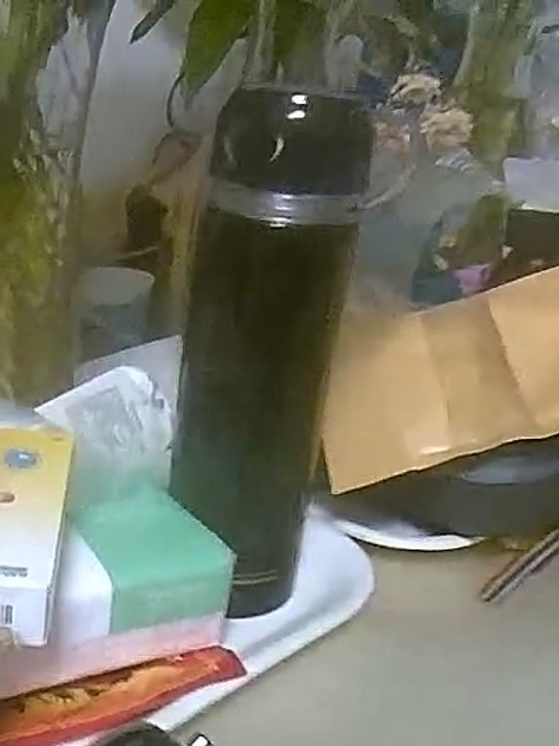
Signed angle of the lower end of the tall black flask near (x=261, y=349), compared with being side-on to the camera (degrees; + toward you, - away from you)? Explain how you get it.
Ends: lower (x=243, y=619); upper (x=285, y=84)
Axis, upper to lower (right, down, forward): x=-0.07, y=0.94, z=0.34
Result: -20
